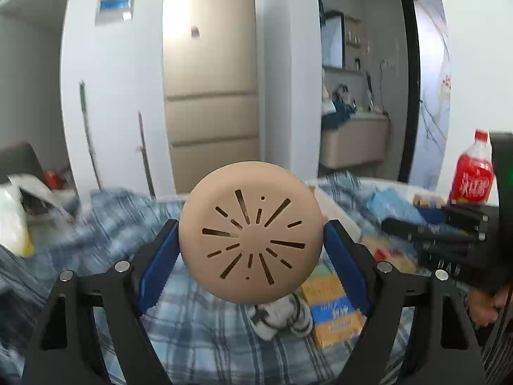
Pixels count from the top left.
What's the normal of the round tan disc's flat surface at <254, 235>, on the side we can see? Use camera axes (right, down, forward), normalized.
[0.09, 0.01, -1.00]
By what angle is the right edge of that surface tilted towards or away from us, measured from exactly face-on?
5 deg away from us.
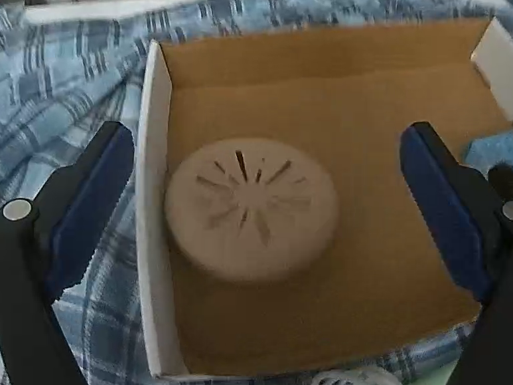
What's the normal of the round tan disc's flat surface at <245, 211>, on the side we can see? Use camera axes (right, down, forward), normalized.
[0.11, -0.46, -0.88]
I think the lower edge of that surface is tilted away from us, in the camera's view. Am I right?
No.
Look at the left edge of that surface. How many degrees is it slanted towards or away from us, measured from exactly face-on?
6 deg towards us.
